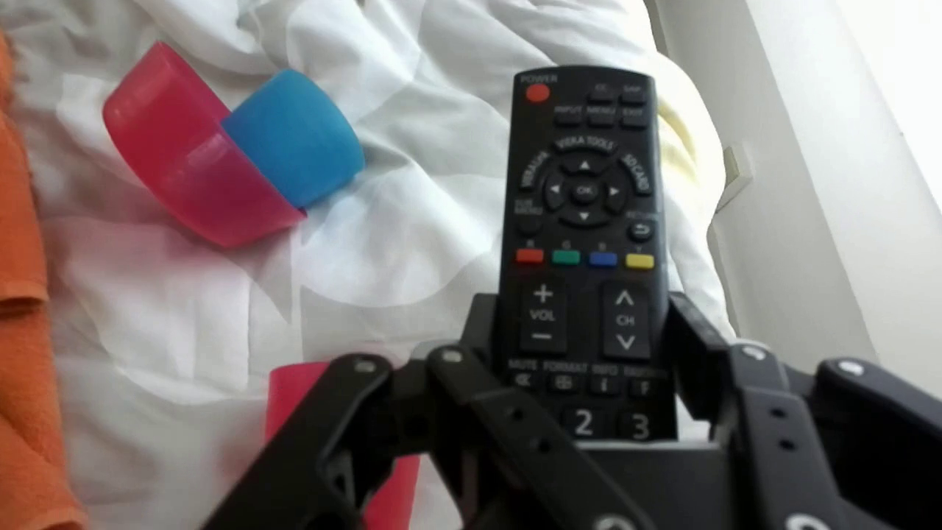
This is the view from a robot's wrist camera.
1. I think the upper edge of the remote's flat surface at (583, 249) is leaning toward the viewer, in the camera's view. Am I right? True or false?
False
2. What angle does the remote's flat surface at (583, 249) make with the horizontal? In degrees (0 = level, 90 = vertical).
16 degrees
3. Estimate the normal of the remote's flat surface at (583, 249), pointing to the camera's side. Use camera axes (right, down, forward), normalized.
x=-0.11, y=-0.40, z=-0.91
